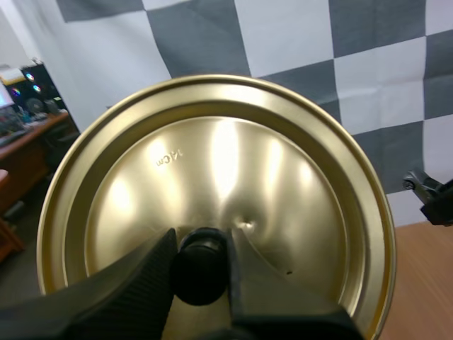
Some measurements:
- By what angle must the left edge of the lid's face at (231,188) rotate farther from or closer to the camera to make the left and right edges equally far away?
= 0 degrees
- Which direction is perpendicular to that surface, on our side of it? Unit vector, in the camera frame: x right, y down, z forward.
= [-0.02, -0.06, -1.00]
